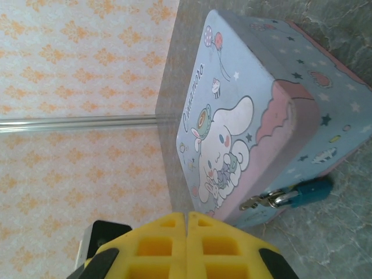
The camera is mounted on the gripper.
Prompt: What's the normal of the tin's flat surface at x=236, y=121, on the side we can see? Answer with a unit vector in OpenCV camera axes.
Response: x=-0.94, y=0.08, z=-0.32

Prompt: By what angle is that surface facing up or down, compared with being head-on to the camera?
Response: 6° down

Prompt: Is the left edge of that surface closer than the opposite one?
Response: nope

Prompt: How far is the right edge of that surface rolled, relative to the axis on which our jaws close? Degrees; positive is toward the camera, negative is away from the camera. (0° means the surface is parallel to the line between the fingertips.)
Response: 70

